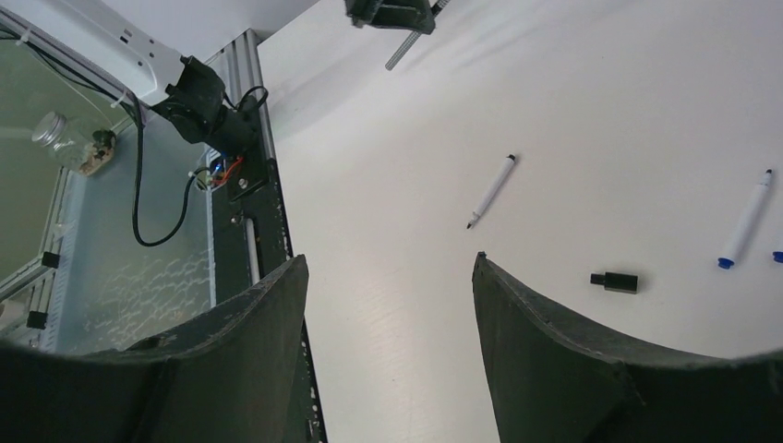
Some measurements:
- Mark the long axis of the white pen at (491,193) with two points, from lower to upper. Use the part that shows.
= (468,228) and (514,156)
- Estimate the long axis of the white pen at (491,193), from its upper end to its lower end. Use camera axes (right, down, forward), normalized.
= (-0.55, 0.83, -0.09)
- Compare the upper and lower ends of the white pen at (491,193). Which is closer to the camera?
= The lower end.
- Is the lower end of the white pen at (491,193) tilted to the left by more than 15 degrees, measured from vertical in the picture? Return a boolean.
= True
